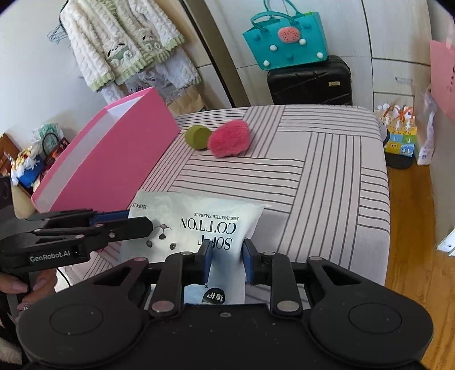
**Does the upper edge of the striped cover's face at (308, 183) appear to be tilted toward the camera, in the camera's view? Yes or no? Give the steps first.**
Normal (right, down, forward): [-0.35, -0.63, -0.69]
Result: no

